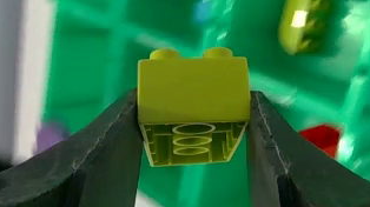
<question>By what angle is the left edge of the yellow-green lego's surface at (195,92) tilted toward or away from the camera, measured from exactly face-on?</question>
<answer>4° toward the camera</answer>
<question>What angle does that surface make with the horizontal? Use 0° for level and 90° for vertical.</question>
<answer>51°</answer>
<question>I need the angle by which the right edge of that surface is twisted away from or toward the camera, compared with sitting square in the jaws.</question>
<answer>6° away from the camera</answer>
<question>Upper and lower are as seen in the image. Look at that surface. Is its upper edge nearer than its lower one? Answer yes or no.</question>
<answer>no</answer>
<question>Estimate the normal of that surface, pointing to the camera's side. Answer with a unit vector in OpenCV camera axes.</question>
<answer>[0.04, -0.20, -0.98]</answer>
